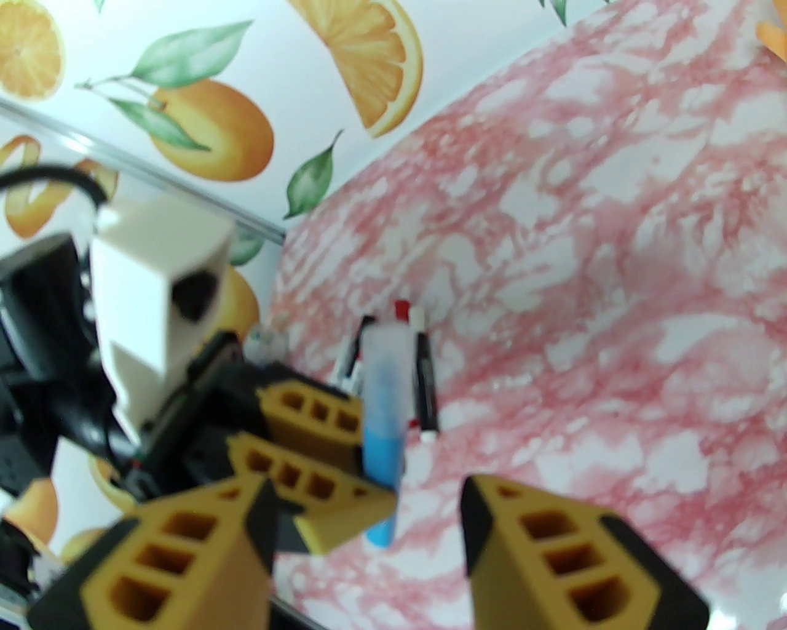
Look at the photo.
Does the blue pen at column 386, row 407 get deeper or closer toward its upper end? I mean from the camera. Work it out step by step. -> Ends: upper column 393, row 322; lower column 379, row 491
Axis, lower to upper (right, down, forward): [0.06, -0.86, -0.51]
Result: closer
